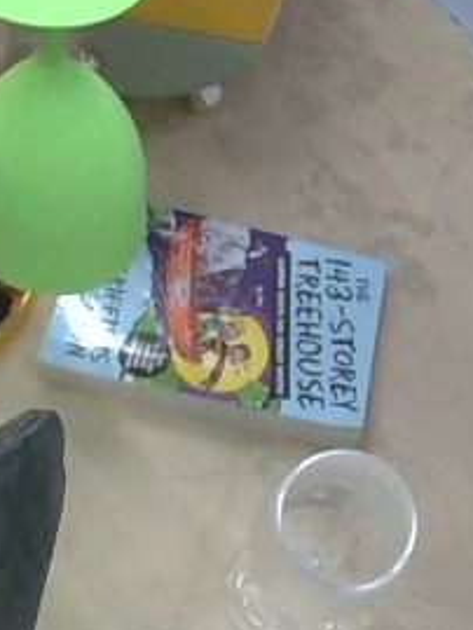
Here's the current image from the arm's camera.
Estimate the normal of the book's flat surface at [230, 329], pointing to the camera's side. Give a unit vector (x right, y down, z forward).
x=0.10, y=-0.49, z=-0.87
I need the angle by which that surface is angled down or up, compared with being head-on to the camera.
29° up.
